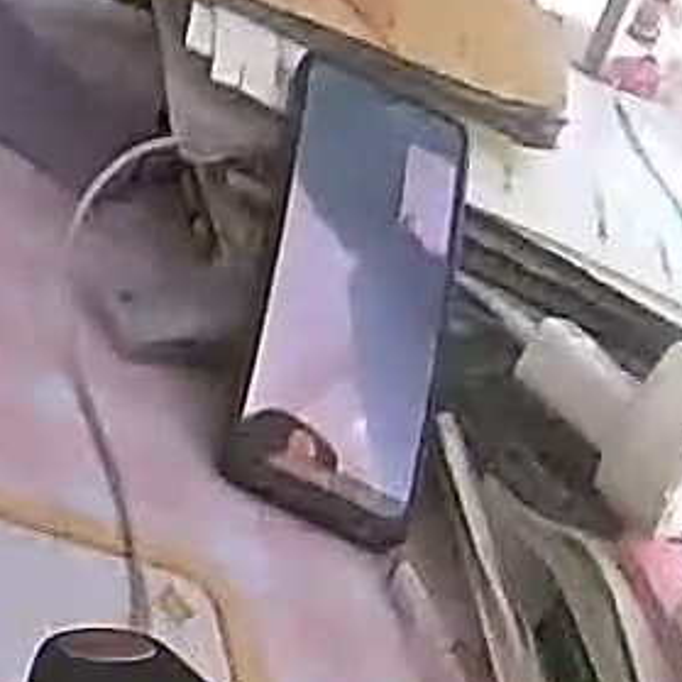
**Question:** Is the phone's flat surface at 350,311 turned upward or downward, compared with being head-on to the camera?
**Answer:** up

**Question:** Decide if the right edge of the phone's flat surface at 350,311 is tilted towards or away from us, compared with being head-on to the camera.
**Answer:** away

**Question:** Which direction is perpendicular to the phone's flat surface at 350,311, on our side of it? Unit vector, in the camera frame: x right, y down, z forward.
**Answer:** [0.47, -0.43, -0.77]

